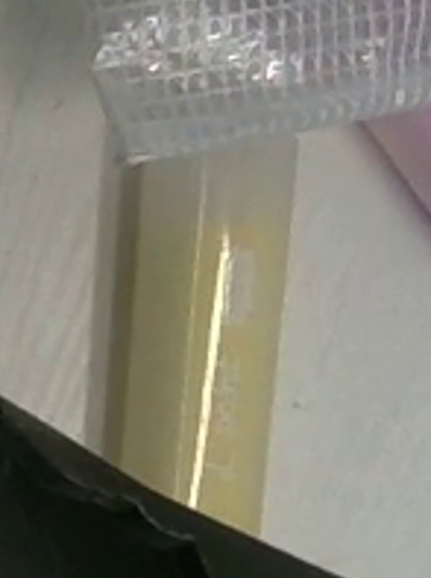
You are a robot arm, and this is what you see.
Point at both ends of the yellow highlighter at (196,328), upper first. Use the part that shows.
(213,135) and (178,521)
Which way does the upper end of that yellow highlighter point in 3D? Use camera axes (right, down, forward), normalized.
(0.08, -0.99, -0.11)
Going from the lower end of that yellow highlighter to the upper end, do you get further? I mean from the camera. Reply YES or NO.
NO
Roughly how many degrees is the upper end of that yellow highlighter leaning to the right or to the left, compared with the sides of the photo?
5 degrees to the right.
